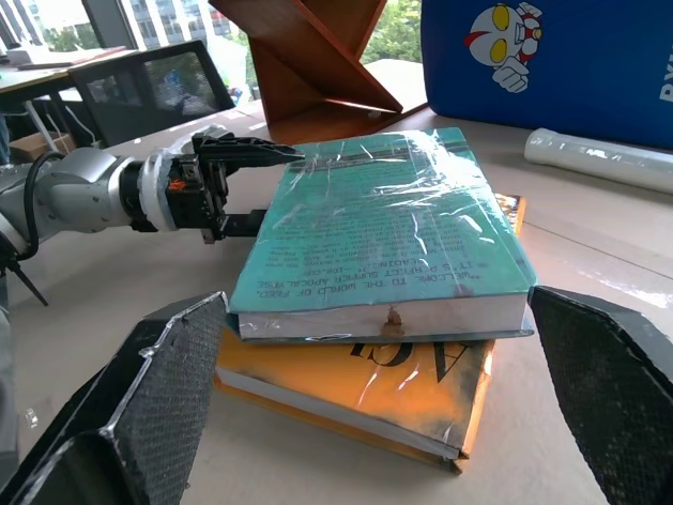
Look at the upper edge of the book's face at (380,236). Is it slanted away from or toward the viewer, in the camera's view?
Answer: away from the viewer
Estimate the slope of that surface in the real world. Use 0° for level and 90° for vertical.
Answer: 1°
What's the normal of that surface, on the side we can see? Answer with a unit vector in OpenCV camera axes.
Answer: (-0.16, -0.80, -0.58)
